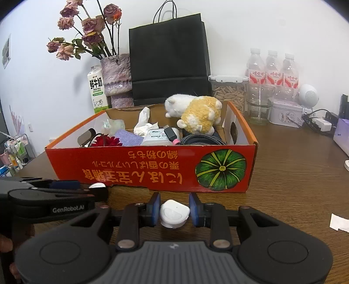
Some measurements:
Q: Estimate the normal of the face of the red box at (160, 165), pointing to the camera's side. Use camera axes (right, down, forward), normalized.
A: x=-0.16, y=0.48, z=-0.86
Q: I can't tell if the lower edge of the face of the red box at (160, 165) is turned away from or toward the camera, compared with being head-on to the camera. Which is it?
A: Away from the camera
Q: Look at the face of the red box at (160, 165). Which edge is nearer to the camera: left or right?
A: The right edge
